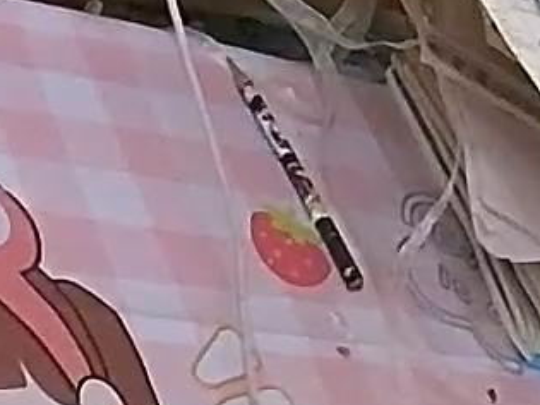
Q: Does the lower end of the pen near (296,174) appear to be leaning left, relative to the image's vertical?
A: nope
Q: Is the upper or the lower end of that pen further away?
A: the upper end
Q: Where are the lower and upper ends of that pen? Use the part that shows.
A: (359,291) and (228,60)
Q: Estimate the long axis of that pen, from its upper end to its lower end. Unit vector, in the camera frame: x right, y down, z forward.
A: (0.42, 0.71, -0.56)
